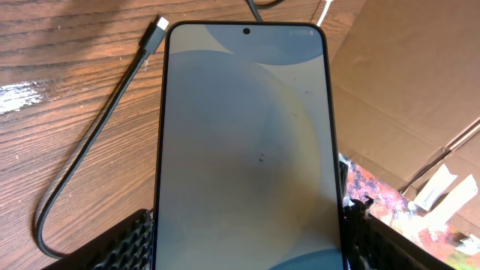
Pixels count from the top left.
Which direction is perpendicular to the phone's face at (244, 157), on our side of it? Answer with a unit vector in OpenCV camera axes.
x=0.03, y=-0.15, z=-0.99

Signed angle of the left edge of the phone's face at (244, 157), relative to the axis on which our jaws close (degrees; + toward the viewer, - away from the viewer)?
2

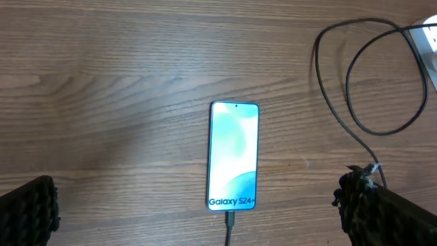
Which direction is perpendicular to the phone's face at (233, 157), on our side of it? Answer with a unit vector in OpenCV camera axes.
x=0.31, y=0.07, z=-0.95

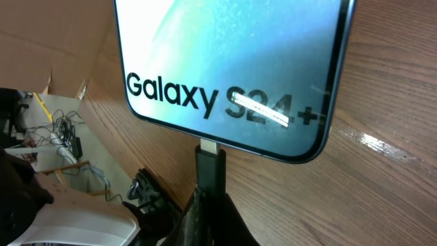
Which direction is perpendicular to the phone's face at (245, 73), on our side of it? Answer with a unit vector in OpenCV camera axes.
x=-0.42, y=0.29, z=-0.86

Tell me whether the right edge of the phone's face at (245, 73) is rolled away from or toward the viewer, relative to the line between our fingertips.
toward the viewer

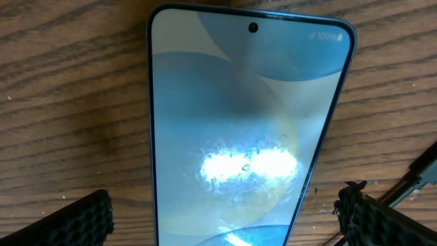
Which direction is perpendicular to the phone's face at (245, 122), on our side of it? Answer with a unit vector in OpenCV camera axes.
x=-0.01, y=0.45, z=-0.89

